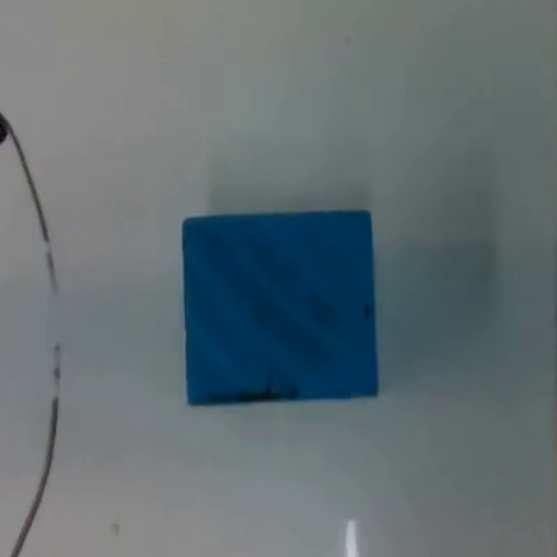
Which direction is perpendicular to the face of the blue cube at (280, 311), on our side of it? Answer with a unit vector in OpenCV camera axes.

(-0.11, -0.16, -0.98)

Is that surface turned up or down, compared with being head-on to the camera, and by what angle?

up by 7°

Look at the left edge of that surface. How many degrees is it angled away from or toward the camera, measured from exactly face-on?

away from the camera by 6°

